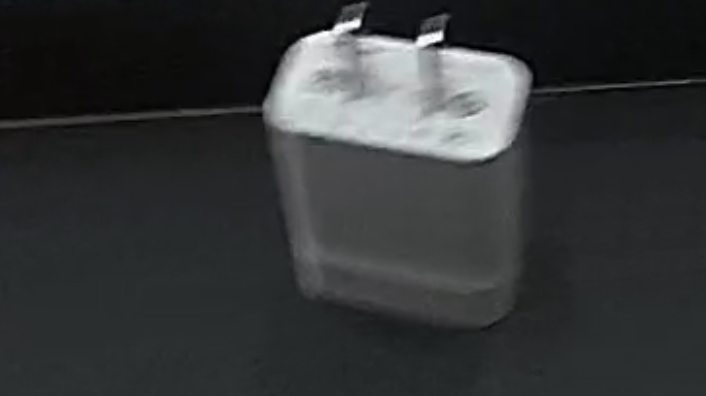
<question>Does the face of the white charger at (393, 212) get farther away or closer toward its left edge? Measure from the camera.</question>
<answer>farther away</answer>
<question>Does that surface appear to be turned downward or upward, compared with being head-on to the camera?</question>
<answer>down</answer>
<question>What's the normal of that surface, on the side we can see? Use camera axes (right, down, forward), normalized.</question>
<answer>(-0.28, 0.75, -0.60)</answer>
